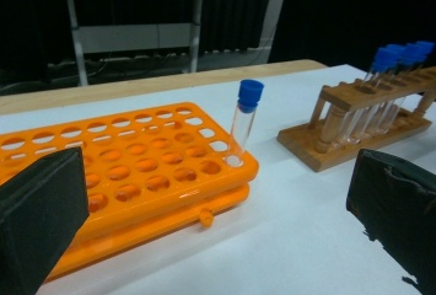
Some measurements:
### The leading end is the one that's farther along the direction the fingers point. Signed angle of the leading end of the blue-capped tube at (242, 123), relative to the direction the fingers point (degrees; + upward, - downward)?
-68

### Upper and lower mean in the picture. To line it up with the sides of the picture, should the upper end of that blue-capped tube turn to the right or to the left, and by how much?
Turn it left by 15 degrees

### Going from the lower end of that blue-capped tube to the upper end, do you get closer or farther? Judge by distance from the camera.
Closer

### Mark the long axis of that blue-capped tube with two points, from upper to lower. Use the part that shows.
(253, 80) and (231, 165)

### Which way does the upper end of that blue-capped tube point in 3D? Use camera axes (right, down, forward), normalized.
[0.16, -0.77, -0.62]

